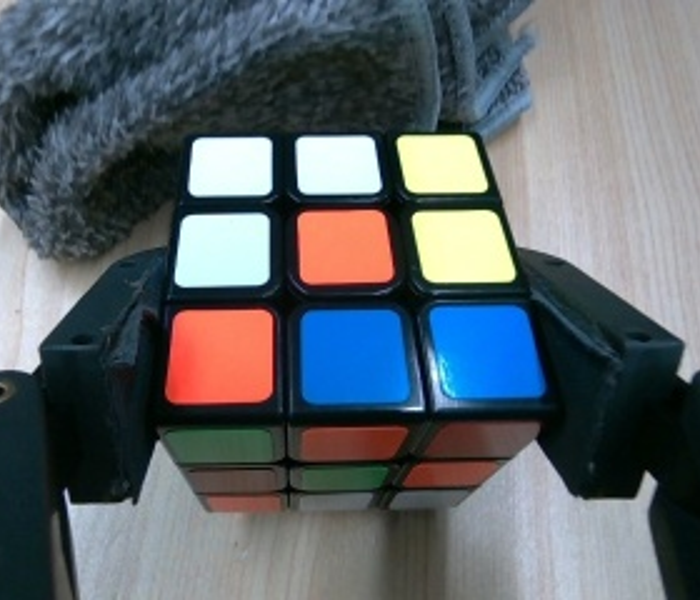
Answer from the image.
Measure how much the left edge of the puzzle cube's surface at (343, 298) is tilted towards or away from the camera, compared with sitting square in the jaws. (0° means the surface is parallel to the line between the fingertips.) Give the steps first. Normal (right, down, forward): [0.06, -0.42, -0.90]
Line between the fingertips: [1.00, 0.00, 0.09]
Result: Away by 1 deg.
